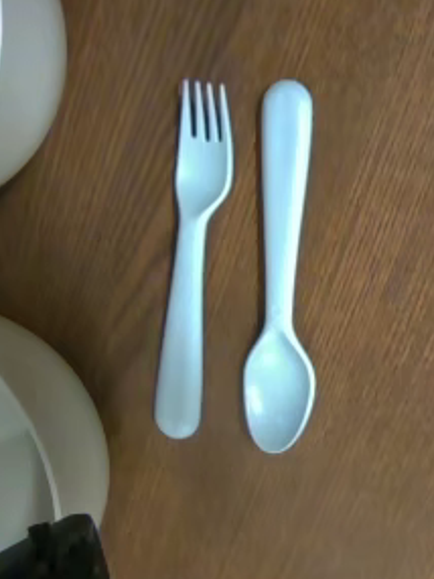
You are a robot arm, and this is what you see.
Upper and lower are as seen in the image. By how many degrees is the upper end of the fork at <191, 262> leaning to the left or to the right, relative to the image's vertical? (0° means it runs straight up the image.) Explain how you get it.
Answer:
Ends: upper <214, 84>; lower <170, 437>
Result: to the right by 7 deg
